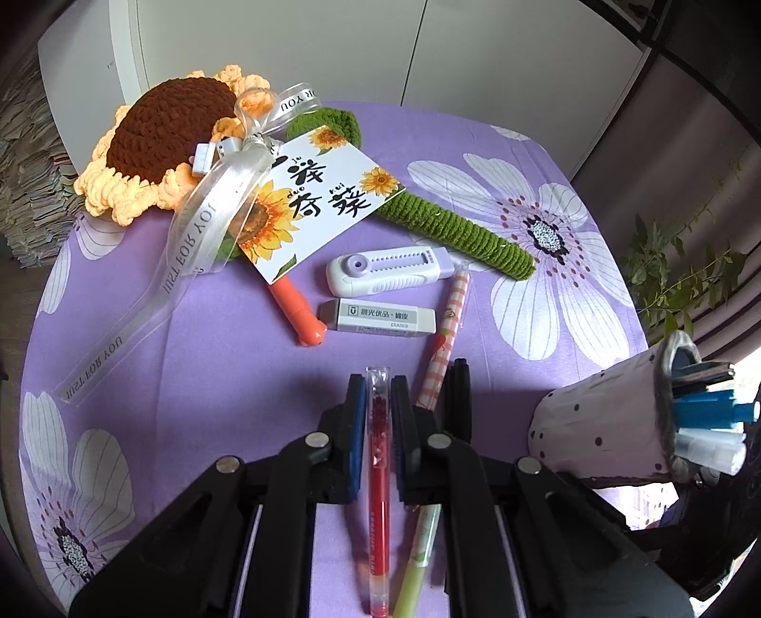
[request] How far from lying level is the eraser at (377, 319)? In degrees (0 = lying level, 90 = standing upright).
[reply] 1°
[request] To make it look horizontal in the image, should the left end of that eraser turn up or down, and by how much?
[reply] turn it 8° down
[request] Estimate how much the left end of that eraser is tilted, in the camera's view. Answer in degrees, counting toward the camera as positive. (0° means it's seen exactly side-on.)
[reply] 7
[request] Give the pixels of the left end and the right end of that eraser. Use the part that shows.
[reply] (317, 310) and (436, 326)
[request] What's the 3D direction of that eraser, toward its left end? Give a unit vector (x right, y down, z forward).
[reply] [-0.98, -0.14, -0.12]
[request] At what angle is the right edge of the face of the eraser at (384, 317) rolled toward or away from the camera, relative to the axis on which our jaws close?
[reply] 10° away
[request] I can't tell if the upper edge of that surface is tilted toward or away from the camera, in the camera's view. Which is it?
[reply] away
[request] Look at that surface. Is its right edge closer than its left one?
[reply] nope
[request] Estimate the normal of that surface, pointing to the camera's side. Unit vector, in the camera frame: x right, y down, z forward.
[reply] [0.18, -0.43, -0.89]
